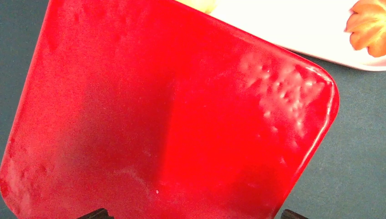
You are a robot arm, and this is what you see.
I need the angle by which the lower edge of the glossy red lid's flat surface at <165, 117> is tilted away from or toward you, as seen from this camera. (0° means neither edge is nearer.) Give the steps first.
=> Normal (right, down, forward): (-0.26, 0.06, -0.96)
Result: away from me by 6°
